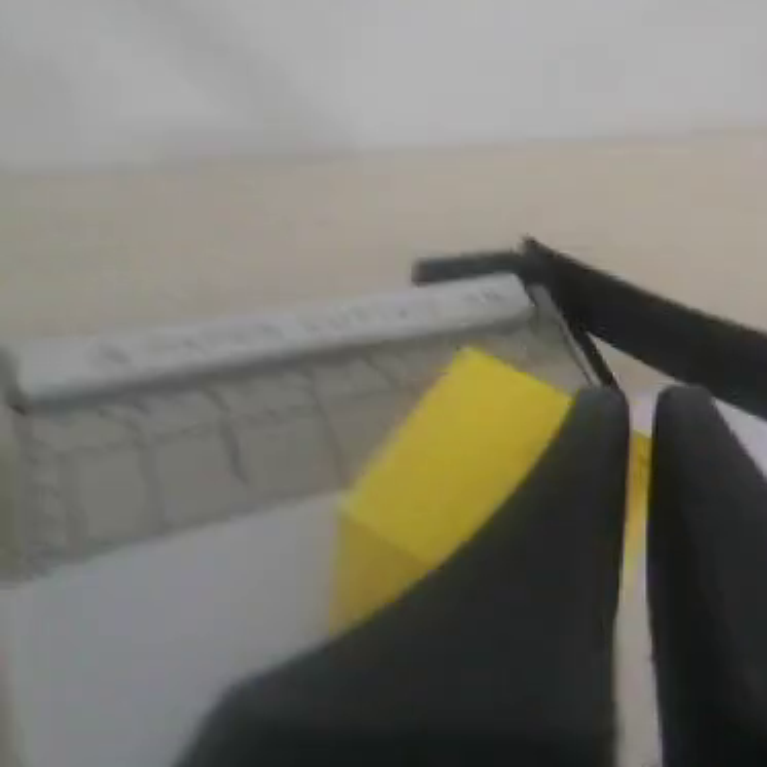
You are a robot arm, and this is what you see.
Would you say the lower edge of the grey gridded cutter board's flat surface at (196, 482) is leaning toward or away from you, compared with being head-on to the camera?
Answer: Toward.
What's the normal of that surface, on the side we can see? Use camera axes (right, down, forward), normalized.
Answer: (0.02, -0.64, -0.77)
